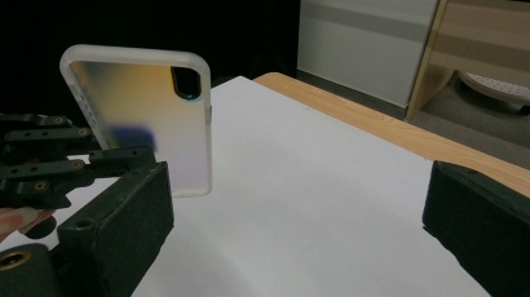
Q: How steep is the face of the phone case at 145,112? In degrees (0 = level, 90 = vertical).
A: 75°
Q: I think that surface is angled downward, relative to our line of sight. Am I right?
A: yes
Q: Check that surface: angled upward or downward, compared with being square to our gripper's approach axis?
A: down
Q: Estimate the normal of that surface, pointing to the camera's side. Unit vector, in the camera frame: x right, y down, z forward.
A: (0.14, 0.80, -0.59)
